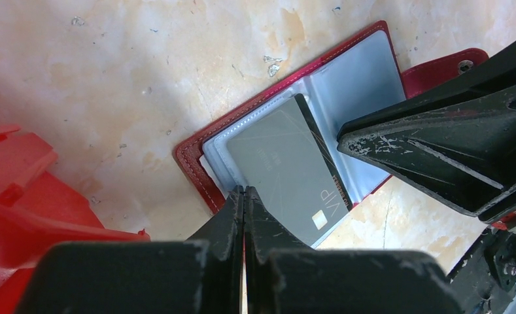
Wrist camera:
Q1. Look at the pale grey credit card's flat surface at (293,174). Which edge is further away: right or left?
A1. right

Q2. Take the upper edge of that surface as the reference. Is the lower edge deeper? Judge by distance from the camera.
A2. yes

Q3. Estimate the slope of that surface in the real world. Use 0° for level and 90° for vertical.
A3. 2°

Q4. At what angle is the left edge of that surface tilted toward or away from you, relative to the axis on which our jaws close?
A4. 24° toward

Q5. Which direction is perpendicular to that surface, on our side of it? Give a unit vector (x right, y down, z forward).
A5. (0.45, 0.12, -0.89)

